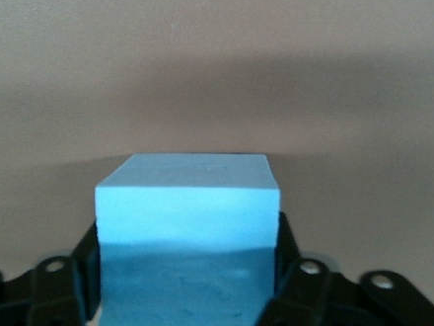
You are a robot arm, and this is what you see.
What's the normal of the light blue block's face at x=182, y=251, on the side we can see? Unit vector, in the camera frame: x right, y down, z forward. x=0.03, y=0.21, z=-0.98
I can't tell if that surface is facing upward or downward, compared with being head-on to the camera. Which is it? down
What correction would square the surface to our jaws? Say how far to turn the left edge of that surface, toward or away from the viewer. turn it away from the viewer by 2 deg
